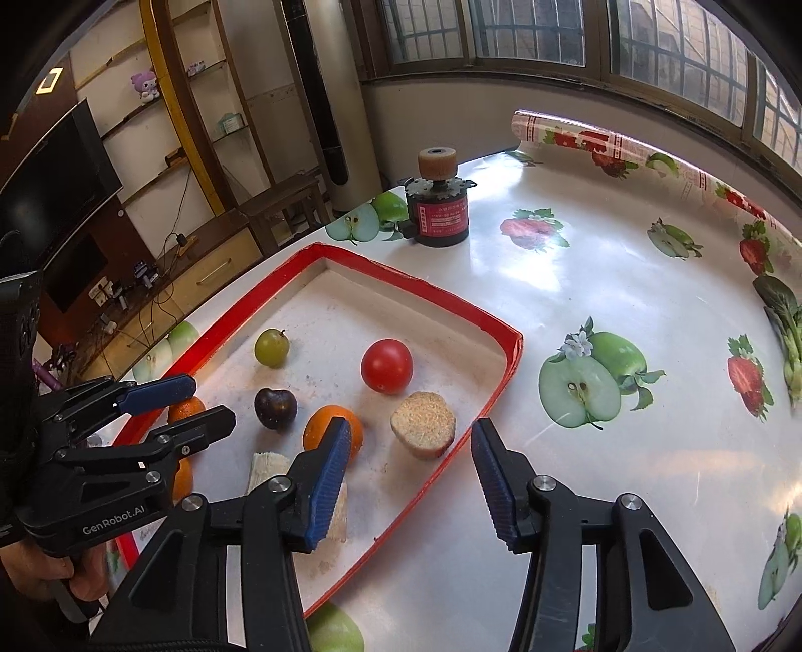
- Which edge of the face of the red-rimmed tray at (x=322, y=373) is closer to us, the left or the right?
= right
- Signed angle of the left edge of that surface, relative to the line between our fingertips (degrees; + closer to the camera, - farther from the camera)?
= -9
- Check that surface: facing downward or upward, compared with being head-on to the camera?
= up
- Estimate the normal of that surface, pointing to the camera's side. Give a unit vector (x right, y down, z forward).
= [-0.17, -0.64, -0.75]
